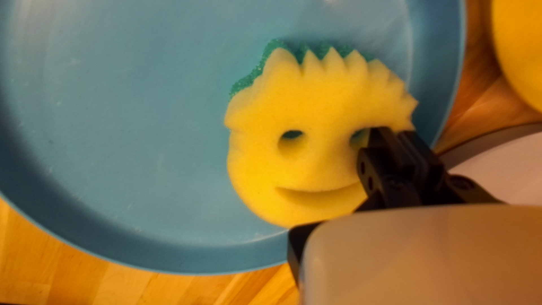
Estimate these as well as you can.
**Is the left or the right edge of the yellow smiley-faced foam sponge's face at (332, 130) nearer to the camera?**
Left.

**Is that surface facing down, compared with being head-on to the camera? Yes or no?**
Yes.

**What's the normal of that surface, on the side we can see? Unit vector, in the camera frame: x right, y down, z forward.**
x=0.11, y=0.51, z=-0.85

